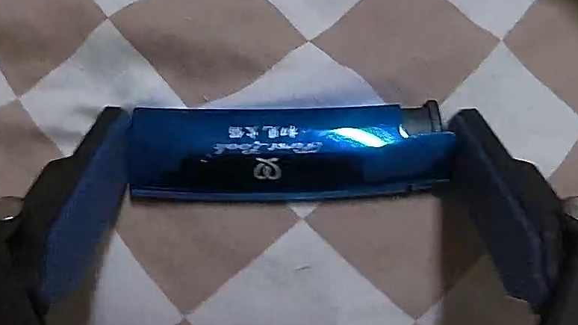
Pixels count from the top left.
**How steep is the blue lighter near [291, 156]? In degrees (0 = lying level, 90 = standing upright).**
0 degrees

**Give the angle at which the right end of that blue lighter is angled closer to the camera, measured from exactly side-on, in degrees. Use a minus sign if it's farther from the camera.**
-2

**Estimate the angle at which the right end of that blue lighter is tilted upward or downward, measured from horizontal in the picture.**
Upward by 1 degree

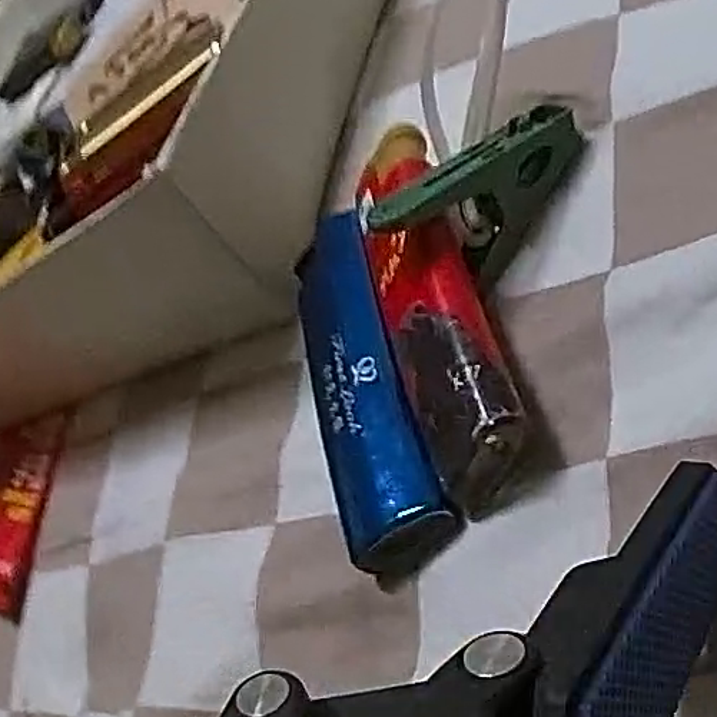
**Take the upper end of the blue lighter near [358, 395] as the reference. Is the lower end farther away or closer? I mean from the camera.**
Closer

